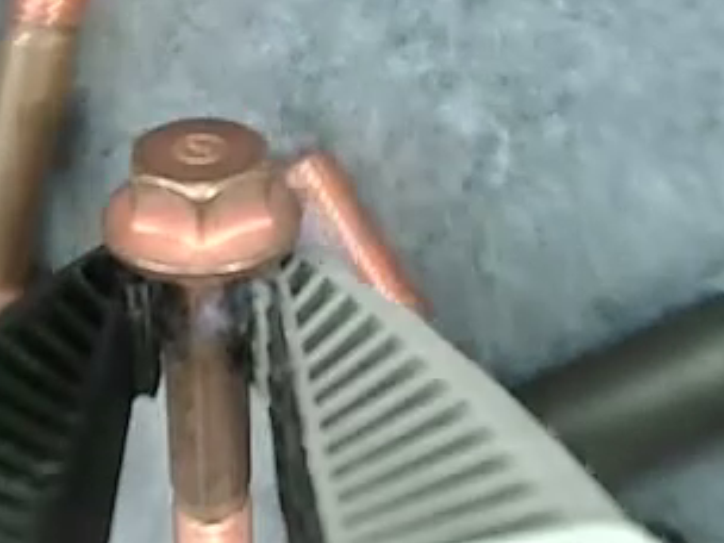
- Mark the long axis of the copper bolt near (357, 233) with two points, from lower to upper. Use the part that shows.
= (413, 315) and (303, 155)
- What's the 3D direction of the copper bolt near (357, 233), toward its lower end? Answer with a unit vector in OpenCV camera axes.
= (0.53, 0.76, 0.39)
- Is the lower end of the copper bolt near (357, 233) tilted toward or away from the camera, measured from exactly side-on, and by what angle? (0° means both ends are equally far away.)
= 21 degrees away from the camera
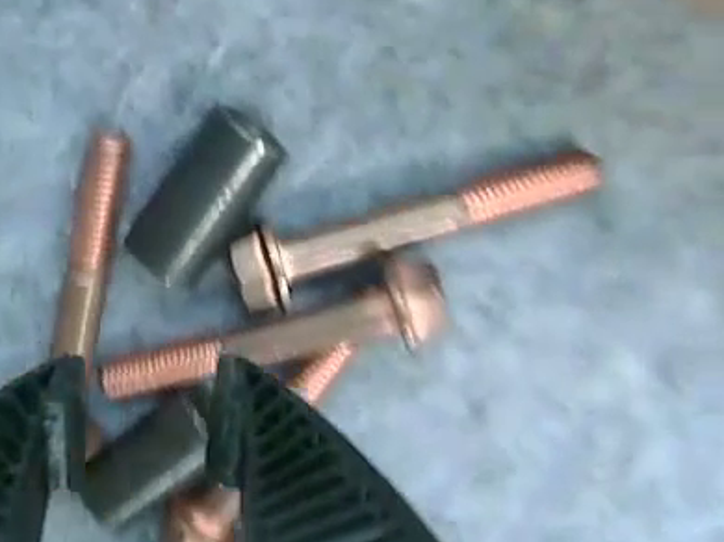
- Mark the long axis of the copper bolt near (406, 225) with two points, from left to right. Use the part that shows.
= (235, 276) and (601, 168)
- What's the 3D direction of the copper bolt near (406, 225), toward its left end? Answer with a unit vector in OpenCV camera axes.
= (-0.94, 0.29, -0.19)
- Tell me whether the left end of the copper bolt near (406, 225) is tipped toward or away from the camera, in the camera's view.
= toward the camera
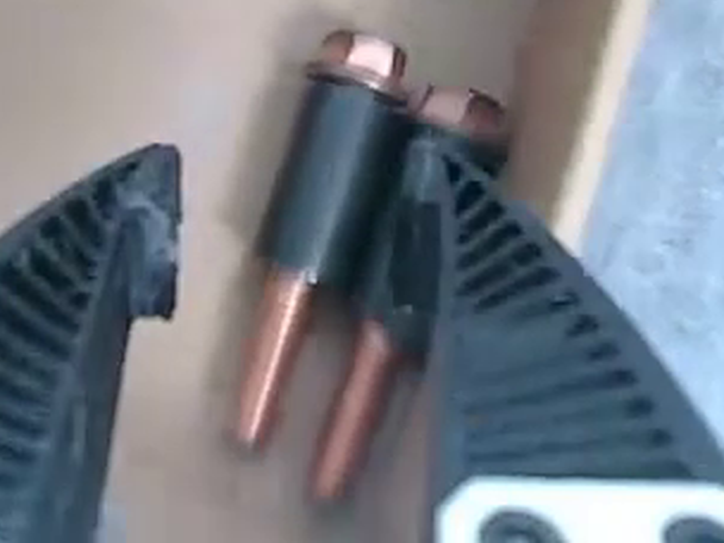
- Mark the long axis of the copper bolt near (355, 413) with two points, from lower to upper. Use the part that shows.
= (321, 503) and (386, 327)
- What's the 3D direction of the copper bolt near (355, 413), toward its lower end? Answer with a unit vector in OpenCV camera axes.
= (-0.37, 0.92, 0.10)
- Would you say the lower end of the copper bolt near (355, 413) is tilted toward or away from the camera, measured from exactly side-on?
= away from the camera
